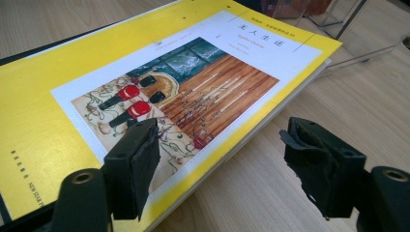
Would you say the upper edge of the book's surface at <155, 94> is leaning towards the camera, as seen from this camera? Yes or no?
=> No
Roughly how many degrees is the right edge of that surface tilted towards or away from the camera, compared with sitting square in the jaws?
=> 1 degree away
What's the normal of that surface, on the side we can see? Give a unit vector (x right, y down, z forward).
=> x=0.03, y=-0.56, z=-0.83
